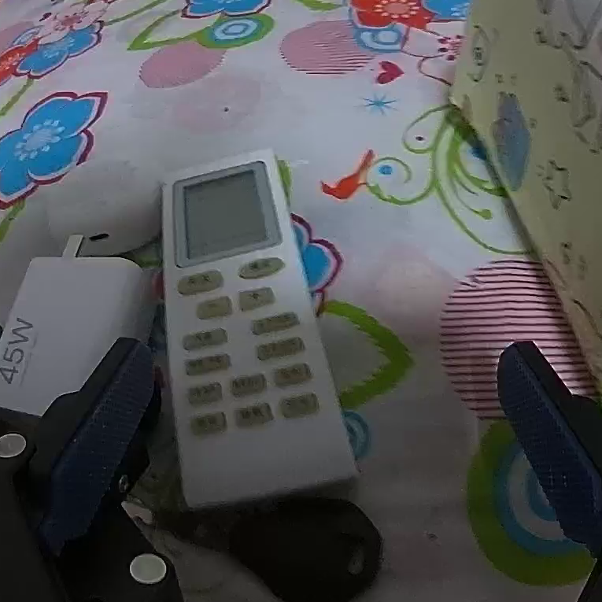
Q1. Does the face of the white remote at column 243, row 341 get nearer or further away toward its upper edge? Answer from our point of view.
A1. Further away

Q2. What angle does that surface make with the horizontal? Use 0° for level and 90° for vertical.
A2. 0°

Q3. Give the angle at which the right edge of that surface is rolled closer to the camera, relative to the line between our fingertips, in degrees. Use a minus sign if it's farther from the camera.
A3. 6

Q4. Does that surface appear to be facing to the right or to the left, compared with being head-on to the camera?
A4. To the left

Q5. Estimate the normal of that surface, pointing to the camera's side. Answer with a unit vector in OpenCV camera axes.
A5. [-0.13, -0.51, -0.85]

